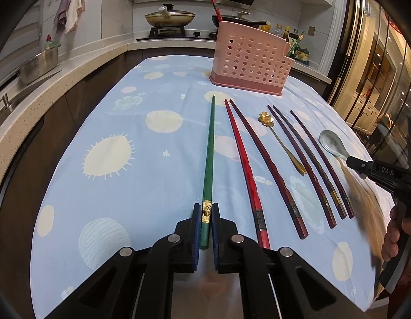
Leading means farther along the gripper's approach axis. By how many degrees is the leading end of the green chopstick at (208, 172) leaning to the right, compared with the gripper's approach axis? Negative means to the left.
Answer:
4
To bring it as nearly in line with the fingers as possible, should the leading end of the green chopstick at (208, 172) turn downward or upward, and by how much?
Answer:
Turn it down by 34°
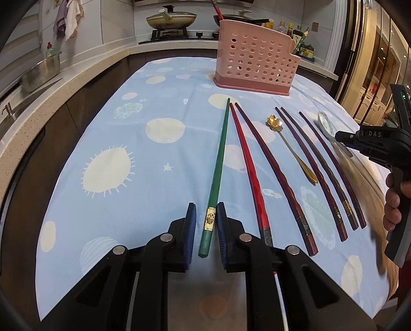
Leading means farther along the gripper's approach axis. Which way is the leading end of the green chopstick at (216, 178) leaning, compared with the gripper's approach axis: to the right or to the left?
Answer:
Right
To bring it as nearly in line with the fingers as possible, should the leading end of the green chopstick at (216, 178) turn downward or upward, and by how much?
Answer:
Turn it down by 35°
